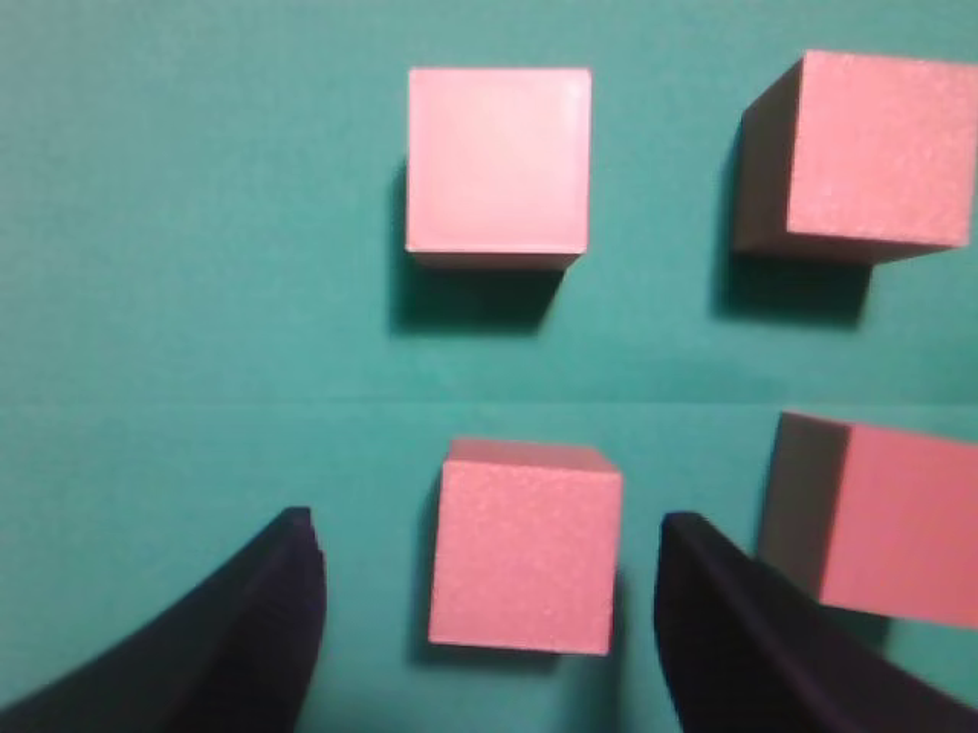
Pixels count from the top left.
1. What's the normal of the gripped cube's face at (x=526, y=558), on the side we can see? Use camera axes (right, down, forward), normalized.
(-0.01, 0.05, -1.00)
